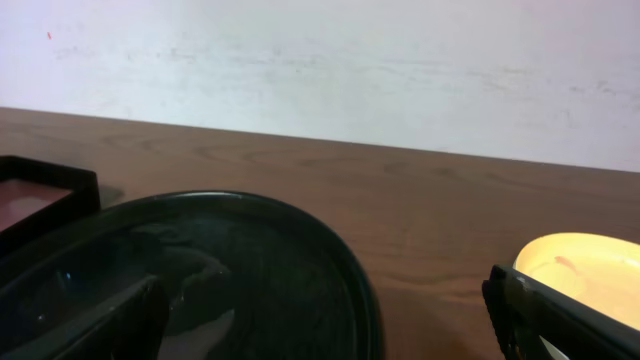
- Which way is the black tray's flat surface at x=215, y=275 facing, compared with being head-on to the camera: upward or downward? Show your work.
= Normal (right, down, forward): (0.02, -0.86, -0.51)
Result: up
